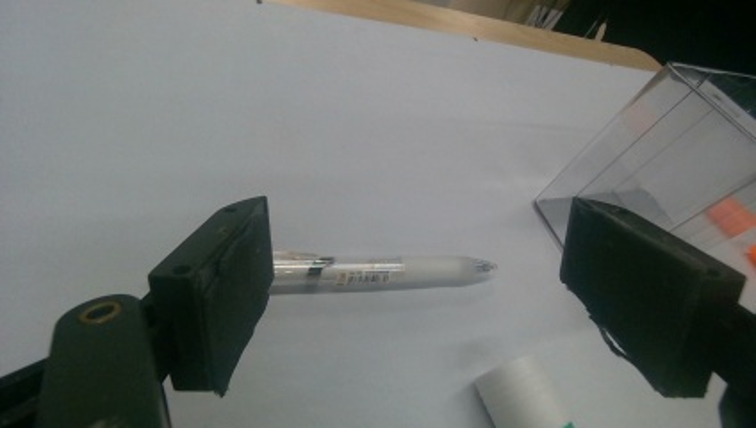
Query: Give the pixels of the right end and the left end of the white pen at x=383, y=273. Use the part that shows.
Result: x=496, y=271 and x=270, y=274
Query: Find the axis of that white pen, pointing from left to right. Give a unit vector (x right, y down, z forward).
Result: [0.94, 0.04, 0.34]
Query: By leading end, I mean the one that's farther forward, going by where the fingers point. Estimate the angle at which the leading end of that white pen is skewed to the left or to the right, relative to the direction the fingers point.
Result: 72° right
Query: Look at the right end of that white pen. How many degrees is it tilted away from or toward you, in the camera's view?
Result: 23° away
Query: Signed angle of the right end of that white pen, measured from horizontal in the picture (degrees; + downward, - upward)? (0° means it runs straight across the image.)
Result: -1
